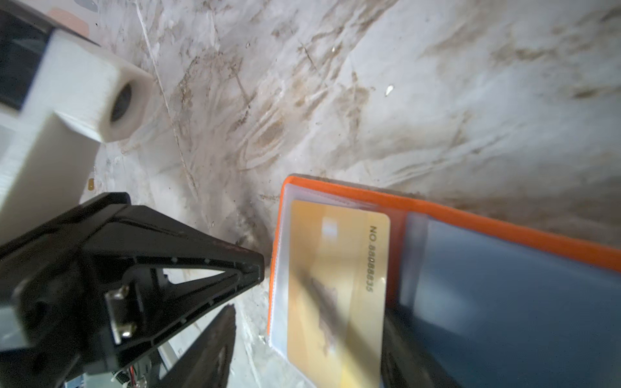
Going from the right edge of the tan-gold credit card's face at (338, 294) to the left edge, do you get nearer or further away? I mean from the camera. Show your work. Normal (right, down, forward): x=-0.59, y=0.03, z=-0.81
Result: Further away.
